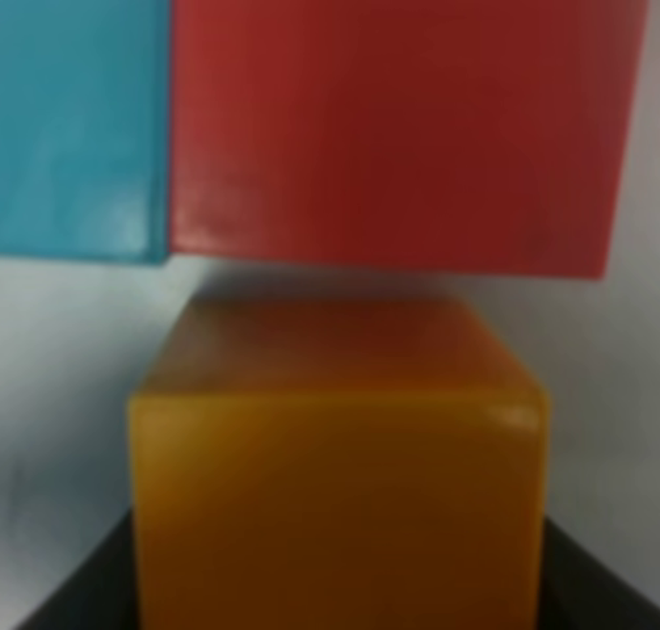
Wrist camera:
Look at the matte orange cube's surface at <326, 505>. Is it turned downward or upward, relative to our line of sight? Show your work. Normal (right, down, forward): [0.03, 0.34, -0.94]
Result: Down
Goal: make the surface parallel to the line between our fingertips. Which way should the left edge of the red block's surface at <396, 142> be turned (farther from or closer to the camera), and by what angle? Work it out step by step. Normal (right, down, forward): [0.05, 0.20, -0.98]
Line between the fingertips: [1.00, 0.01, 0.08]
Result: Turn it closer to the camera by 2°
